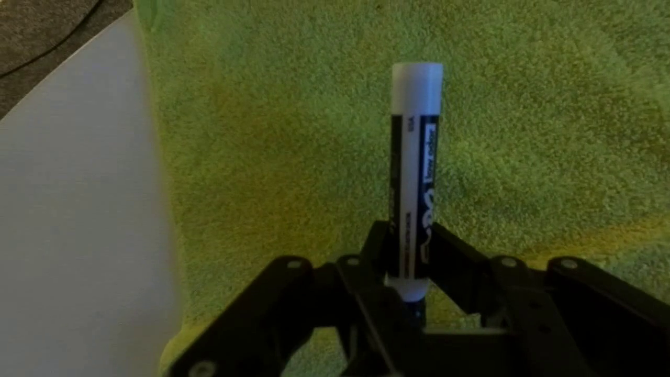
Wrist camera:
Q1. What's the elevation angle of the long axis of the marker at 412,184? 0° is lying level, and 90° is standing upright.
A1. 9 deg.

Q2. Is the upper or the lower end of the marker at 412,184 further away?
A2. The lower end.

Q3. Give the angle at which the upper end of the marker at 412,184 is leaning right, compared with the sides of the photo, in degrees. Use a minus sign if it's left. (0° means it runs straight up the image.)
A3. 2

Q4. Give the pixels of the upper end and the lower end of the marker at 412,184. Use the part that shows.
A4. 416,62 and 408,304

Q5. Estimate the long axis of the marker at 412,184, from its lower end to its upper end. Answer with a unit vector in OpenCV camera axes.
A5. (-0.02, -0.97, -0.24)

